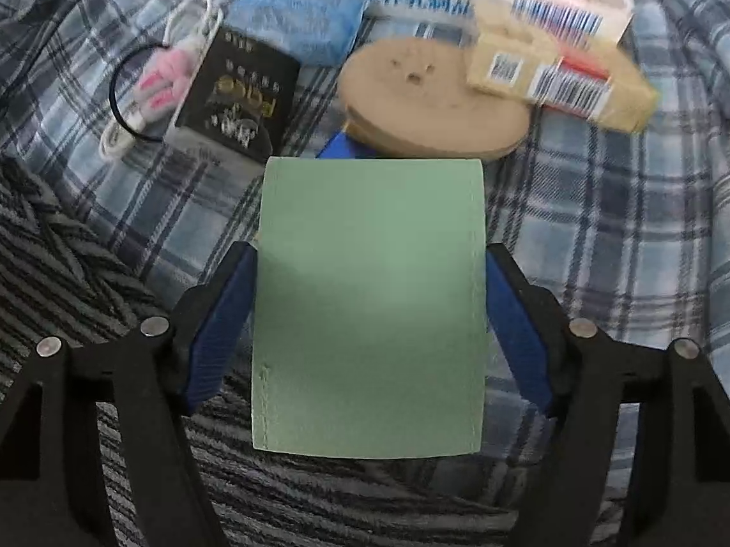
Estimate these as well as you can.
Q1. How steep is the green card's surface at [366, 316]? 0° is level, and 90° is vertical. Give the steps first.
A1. Normal (right, down, forward): (-0.04, -0.11, -0.99)
Up: (-0.08, -0.20, -0.98)
Result: 6°.

